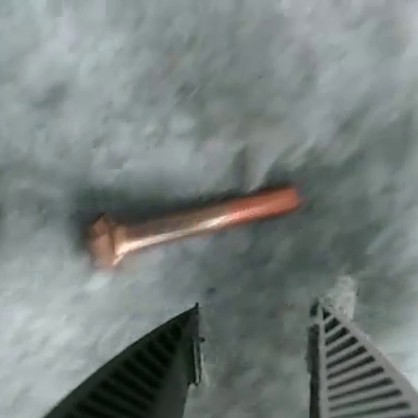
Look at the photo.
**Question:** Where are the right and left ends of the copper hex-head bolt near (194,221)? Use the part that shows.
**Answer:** (299,194) and (87,248)

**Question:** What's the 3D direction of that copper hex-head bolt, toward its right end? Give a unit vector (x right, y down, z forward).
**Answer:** x=0.92, y=-0.23, z=0.32

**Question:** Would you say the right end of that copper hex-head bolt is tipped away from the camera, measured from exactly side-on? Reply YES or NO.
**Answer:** YES

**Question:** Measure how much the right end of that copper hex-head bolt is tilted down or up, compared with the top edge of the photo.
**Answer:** 14° up

